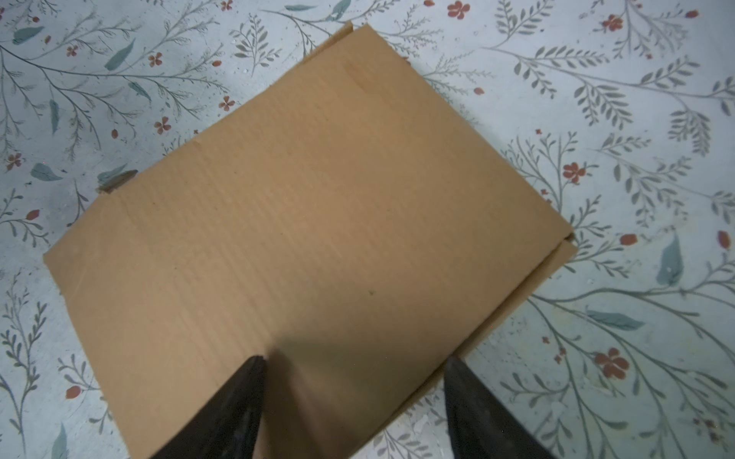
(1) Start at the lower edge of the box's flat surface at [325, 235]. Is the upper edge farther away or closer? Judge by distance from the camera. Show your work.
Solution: Normal (right, down, forward): [0.02, -0.25, -0.97]
Result: Farther away.
